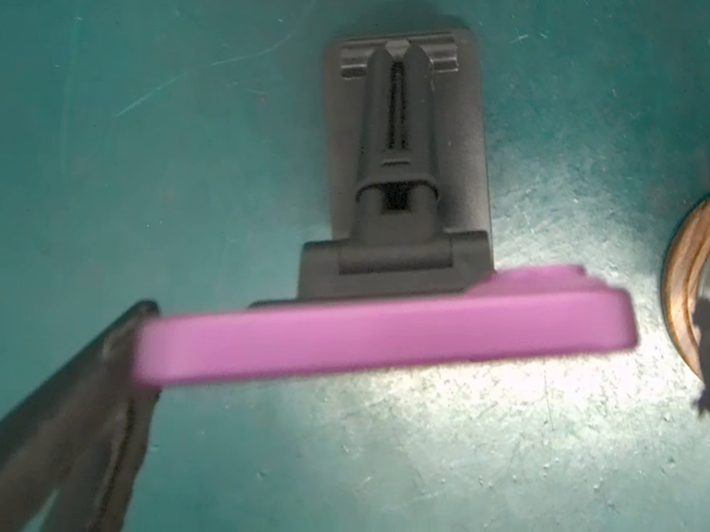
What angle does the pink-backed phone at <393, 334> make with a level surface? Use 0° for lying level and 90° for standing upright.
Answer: 4 degrees
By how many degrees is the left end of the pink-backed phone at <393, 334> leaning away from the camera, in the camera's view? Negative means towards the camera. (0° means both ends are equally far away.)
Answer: 1
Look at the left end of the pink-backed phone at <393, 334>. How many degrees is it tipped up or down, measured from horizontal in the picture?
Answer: down by 5 degrees
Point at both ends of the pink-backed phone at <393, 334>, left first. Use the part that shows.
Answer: <134, 358> and <632, 312>
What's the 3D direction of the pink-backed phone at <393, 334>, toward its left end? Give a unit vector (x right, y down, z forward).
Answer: [-1.00, 0.05, 0.08]
